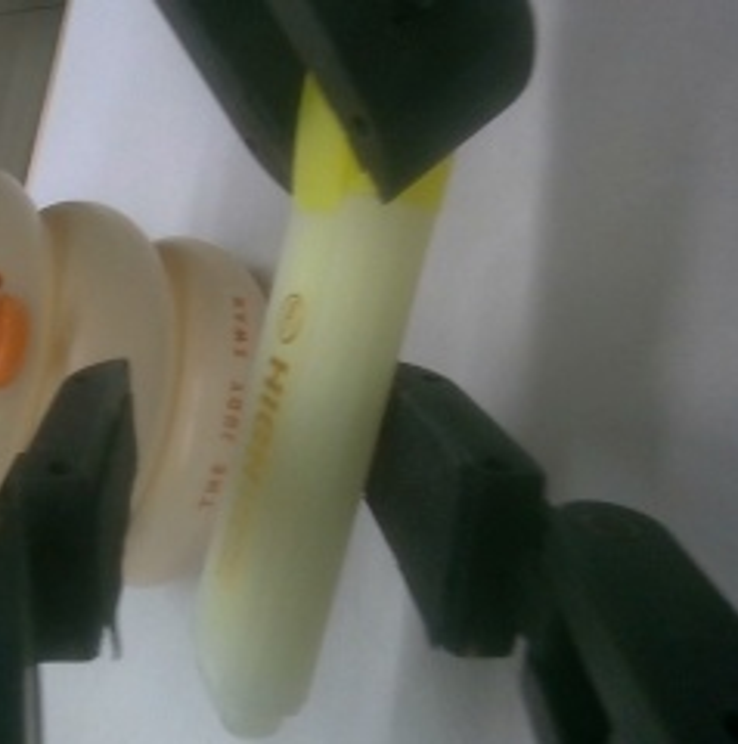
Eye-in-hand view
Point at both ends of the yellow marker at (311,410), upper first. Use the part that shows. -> (383,91) and (237,734)
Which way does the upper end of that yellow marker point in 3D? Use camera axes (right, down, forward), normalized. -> [0.22, -0.97, -0.13]
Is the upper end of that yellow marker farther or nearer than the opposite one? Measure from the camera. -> Nearer.
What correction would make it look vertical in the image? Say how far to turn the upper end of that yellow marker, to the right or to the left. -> Turn it 13 deg left.
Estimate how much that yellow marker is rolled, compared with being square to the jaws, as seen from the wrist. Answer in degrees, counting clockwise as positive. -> 11
